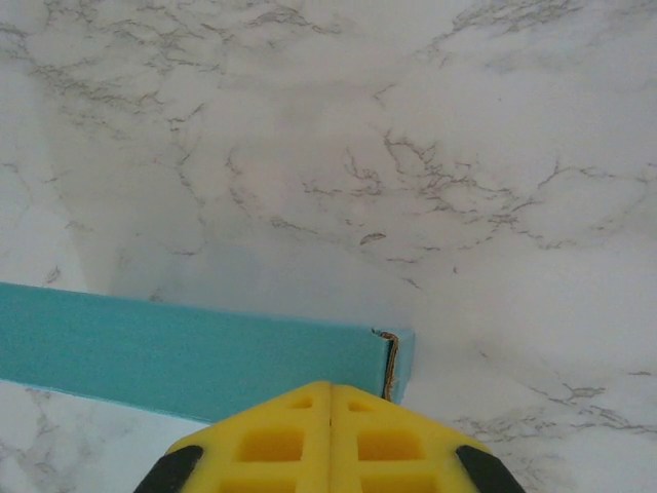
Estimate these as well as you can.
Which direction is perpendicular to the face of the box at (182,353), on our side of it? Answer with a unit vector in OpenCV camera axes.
[-0.25, -0.27, -0.93]

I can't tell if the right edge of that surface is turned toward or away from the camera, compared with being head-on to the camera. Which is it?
Toward.

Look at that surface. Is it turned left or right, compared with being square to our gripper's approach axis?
Left.

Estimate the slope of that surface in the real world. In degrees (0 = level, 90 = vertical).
7 deg.

